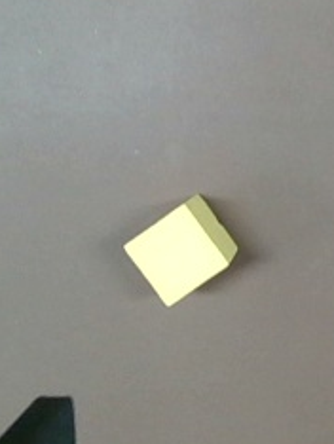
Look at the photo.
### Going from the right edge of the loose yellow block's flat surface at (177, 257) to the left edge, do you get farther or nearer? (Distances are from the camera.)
farther

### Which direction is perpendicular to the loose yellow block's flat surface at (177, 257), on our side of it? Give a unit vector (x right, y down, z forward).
(-0.21, 0.16, -0.96)

